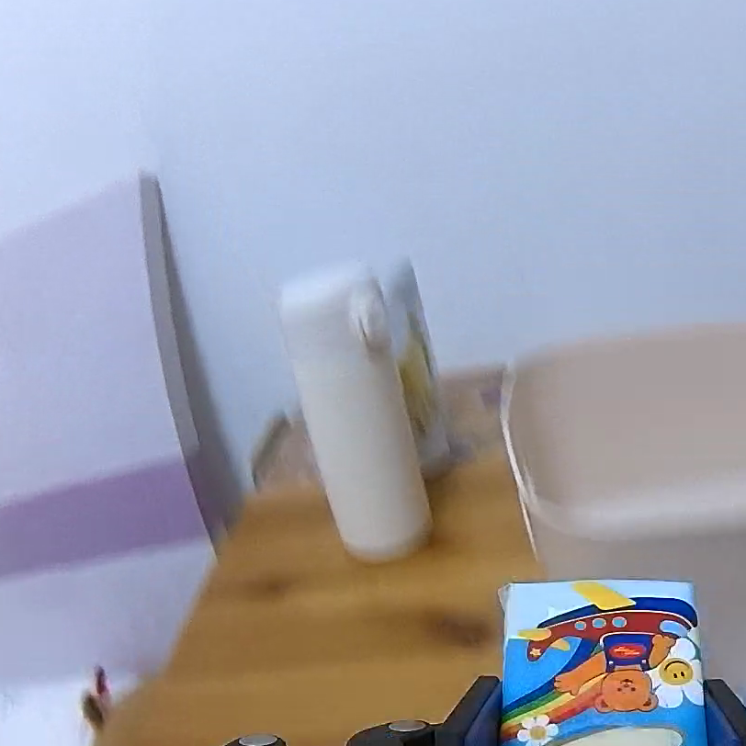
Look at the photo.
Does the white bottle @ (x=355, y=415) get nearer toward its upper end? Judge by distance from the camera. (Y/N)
Y
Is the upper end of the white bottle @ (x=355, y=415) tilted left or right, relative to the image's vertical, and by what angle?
15 deg left.
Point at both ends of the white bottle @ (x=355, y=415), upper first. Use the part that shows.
(x=319, y=272) and (x=398, y=556)
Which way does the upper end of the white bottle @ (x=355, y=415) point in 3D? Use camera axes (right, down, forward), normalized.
(-0.24, -0.91, -0.34)
